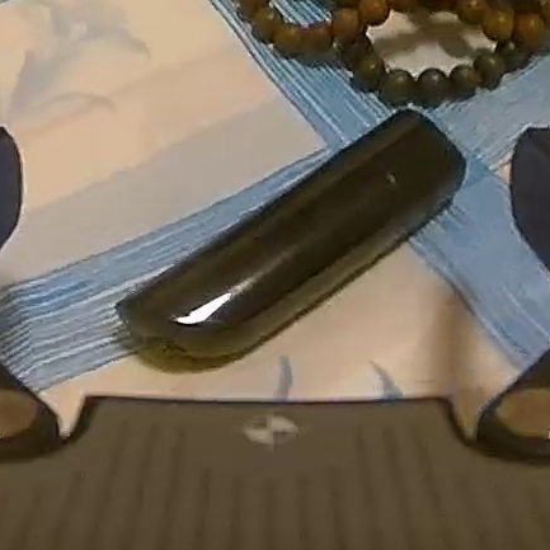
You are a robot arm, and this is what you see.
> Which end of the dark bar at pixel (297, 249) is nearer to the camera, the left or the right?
left
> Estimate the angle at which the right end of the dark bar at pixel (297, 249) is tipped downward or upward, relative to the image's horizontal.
up by 35°
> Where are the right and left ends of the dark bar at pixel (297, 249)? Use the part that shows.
(450, 136) and (139, 356)
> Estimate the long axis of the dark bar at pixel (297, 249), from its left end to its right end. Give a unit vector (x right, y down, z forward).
x=0.78, y=-0.56, z=0.29
